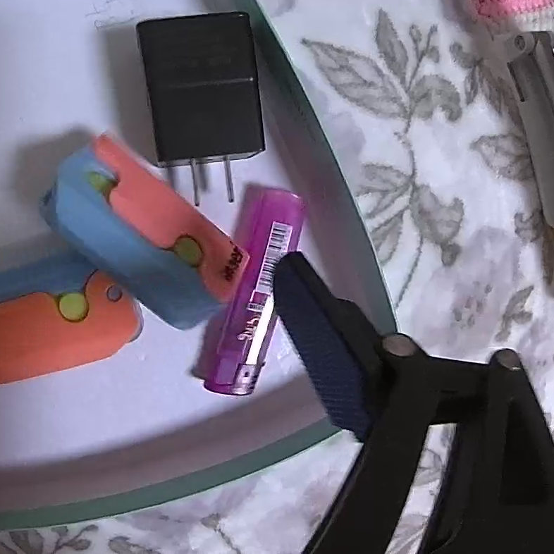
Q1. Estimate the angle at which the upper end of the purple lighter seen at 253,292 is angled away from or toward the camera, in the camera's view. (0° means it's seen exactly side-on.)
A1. toward by 7°

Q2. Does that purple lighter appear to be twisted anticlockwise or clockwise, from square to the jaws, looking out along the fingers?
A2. clockwise

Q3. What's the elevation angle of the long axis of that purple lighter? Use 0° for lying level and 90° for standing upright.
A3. 1°

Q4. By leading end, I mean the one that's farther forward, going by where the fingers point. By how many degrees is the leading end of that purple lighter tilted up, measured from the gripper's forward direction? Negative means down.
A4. 66

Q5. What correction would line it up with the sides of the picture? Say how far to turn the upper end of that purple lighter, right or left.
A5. turn it left by 15°

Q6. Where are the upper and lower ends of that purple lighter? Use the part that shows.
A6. 277,188 and 221,394

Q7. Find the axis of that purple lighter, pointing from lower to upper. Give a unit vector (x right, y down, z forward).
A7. [0.23, -0.97, -0.07]

